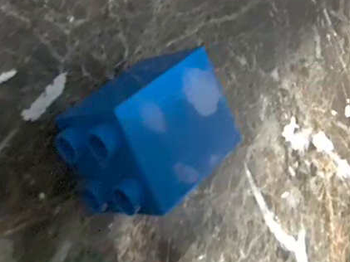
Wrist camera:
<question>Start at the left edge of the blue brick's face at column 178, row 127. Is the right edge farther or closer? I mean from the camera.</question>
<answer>Farther</answer>
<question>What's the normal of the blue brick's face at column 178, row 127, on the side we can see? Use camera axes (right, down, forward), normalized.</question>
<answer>[0.65, -0.05, -0.76]</answer>
